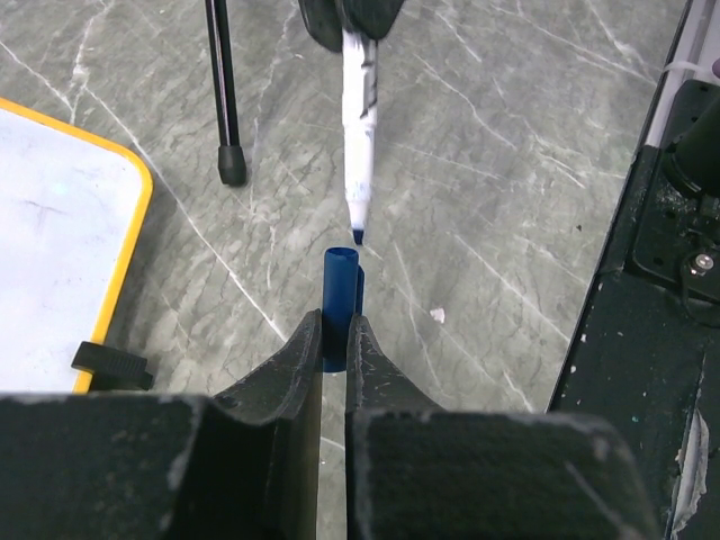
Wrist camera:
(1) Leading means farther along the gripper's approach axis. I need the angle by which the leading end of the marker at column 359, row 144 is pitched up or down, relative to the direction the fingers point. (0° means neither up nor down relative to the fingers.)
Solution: 55 degrees up
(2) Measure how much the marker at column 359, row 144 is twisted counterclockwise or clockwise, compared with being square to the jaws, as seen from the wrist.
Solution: 0 degrees
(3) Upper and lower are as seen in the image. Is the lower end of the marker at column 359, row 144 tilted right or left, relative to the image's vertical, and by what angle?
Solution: 1 degree left
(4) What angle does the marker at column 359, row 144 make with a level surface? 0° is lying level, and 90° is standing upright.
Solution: 45 degrees
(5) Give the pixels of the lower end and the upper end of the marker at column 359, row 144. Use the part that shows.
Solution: column 358, row 244 and column 360, row 31
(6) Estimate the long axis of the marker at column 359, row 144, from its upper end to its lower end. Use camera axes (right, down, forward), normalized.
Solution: (-0.01, 0.97, 0.26)
